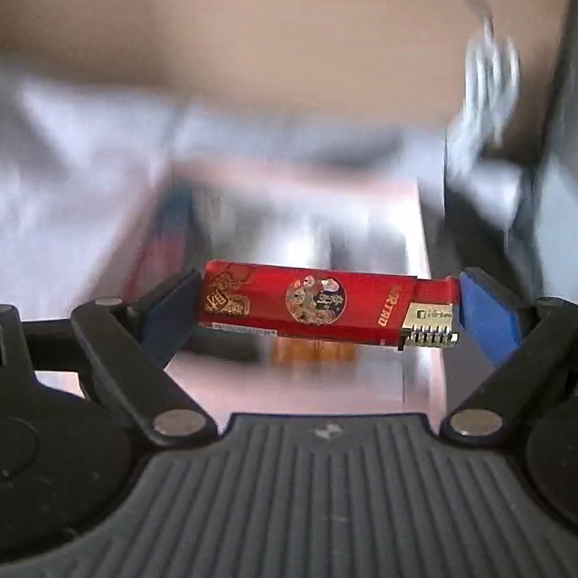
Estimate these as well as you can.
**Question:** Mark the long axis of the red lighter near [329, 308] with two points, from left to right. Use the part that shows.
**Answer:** [201, 291] and [458, 318]

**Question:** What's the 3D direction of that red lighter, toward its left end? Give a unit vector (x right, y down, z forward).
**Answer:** x=-0.99, y=-0.12, z=0.01

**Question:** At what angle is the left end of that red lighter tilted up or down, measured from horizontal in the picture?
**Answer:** 6° up

